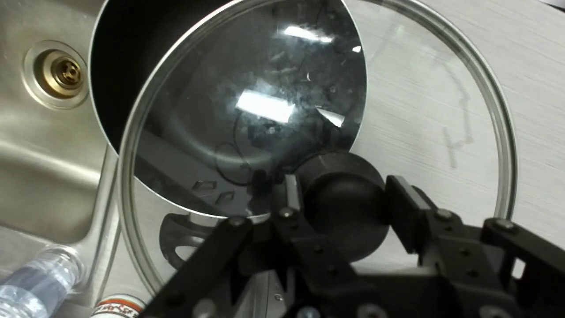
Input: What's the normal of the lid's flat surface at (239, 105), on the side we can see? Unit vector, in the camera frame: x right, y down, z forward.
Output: x=0.05, y=0.14, z=-0.99
